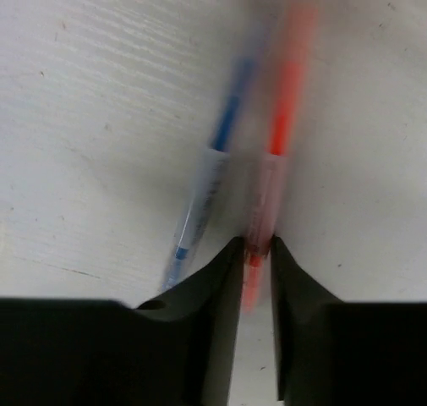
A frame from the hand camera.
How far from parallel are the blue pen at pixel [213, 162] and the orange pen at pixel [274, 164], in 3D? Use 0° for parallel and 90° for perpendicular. 12 degrees
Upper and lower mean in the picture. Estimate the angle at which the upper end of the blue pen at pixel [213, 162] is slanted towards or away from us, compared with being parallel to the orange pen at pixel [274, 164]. 1 degree towards us
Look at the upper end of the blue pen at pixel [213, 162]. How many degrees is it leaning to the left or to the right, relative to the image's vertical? 19 degrees to the right
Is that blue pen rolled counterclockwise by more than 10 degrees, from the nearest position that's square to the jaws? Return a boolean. False
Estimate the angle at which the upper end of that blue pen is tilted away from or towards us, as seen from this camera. 35 degrees towards us
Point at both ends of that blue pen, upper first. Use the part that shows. [260, 24] and [170, 293]
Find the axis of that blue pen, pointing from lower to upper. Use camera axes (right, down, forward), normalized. x=0.27, y=-0.76, z=-0.59
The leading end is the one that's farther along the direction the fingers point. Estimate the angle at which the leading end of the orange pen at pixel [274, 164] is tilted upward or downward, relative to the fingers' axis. 75 degrees upward
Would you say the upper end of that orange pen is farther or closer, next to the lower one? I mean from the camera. Closer
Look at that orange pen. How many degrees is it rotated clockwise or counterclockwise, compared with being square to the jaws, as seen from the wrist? 10 degrees clockwise
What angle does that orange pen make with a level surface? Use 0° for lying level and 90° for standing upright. 0 degrees
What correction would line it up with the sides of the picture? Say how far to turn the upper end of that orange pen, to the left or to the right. Turn it 12 degrees to the left
